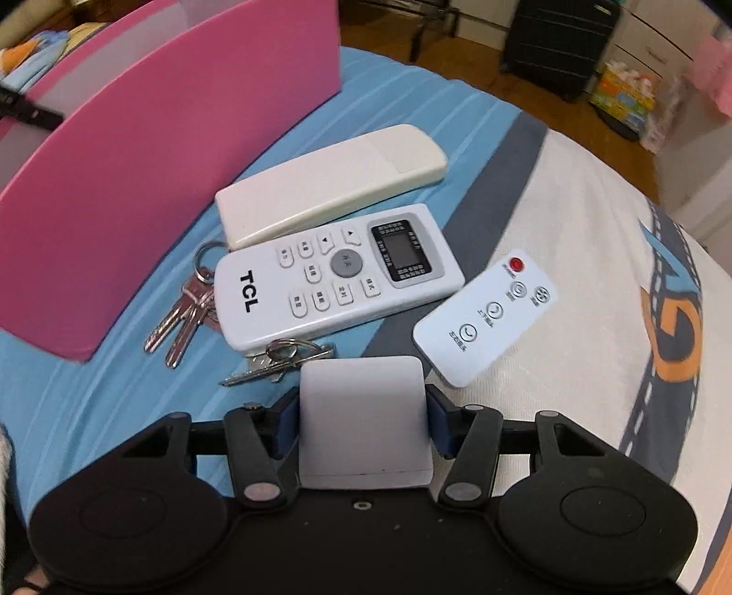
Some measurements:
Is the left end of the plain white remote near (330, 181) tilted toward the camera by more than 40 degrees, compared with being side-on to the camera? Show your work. Ends: left (221, 229); right (442, 145)
Axis, right to left (right, down, forward): x=-0.89, y=0.42, z=-0.20
Result: Nope
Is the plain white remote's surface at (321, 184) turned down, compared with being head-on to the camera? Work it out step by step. Normal (right, down, forward): x=-0.01, y=-0.43, z=-0.90
Result: Nope
